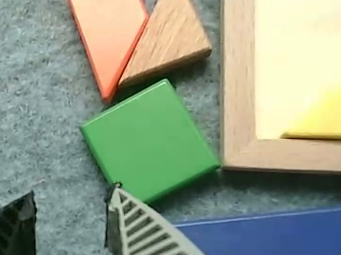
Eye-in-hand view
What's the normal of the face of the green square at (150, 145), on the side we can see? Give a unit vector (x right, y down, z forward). [0.04, -0.25, -0.97]
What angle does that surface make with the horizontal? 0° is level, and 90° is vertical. 1°
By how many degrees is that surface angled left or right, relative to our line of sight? 0°
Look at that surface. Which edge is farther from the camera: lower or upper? upper
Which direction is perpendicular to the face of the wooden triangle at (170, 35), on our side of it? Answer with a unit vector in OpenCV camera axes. [0.03, -0.24, -0.97]
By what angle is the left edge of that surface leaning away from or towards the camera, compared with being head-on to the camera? 1° towards
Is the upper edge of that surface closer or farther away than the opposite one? farther away
